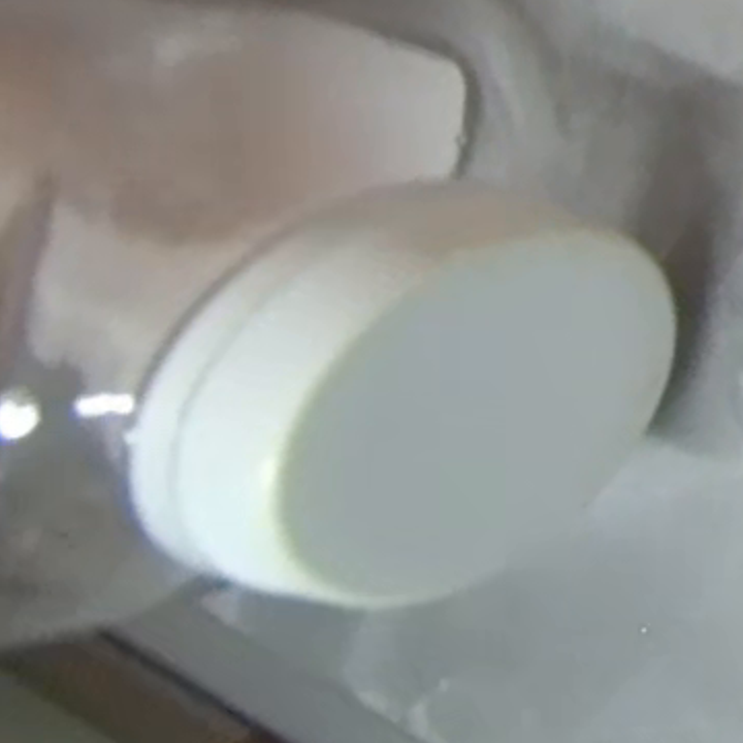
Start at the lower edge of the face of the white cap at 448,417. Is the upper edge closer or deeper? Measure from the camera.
closer
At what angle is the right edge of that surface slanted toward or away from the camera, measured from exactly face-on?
away by 37°
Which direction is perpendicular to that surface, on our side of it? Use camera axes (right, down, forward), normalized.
(0.54, 0.30, -0.78)
